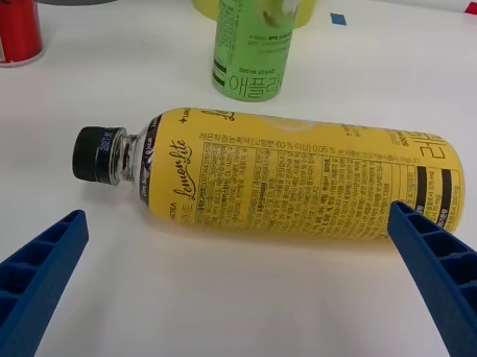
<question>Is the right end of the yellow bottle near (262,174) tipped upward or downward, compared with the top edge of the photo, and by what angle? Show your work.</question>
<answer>Ends: right (463,185); left (72,162)
Result: 3° down.</answer>
